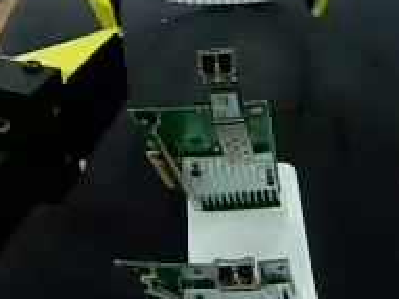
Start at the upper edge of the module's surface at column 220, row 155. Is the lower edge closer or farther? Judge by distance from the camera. Farther
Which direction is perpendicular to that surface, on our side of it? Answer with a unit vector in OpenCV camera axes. (-0.03, 0.85, -0.53)
